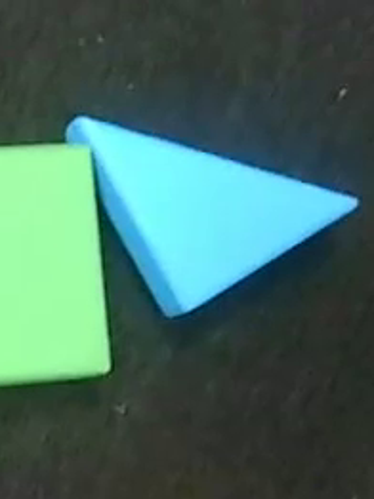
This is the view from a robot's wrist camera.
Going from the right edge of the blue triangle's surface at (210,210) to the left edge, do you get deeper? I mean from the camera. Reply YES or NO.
NO
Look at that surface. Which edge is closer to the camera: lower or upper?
The lower edge.
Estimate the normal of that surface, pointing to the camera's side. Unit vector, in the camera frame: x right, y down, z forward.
(0.41, -0.24, -0.88)
